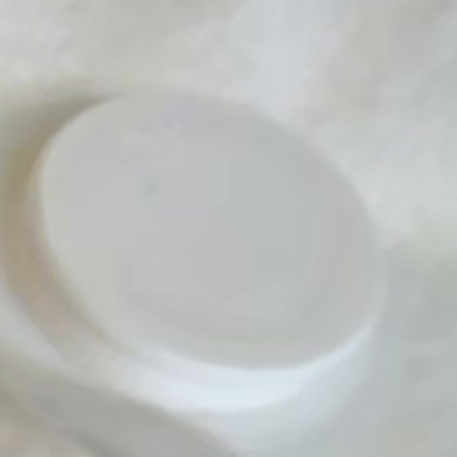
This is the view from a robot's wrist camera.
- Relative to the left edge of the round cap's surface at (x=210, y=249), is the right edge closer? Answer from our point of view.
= no
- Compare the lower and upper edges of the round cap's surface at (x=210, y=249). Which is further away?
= upper
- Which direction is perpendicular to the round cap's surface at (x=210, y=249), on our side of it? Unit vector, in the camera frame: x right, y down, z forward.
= x=0.51, y=-0.55, z=-0.66
